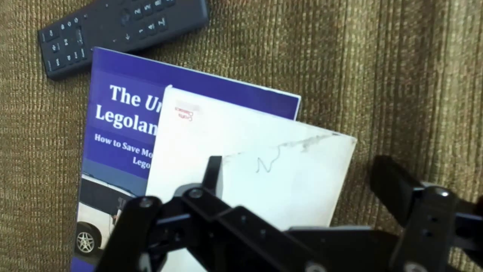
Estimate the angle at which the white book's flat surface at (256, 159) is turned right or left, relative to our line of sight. Left by 16°
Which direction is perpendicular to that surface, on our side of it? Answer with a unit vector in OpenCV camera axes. [-0.32, 0.04, -0.95]
